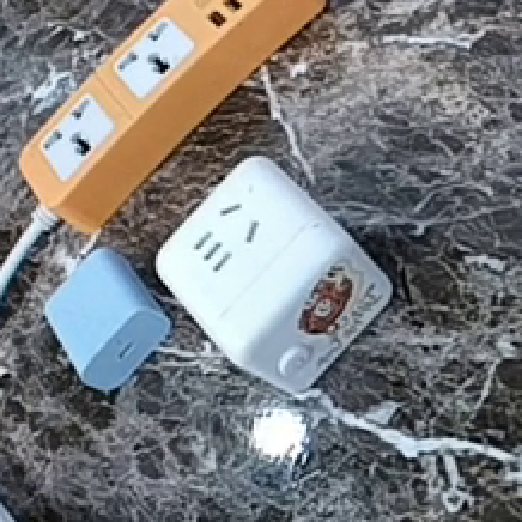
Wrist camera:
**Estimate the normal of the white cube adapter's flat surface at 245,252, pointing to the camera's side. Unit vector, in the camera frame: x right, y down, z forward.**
(-0.45, -0.36, -0.82)

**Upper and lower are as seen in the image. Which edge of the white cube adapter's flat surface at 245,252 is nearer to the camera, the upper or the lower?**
The lower edge

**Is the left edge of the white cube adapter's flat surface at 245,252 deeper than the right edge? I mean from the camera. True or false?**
True

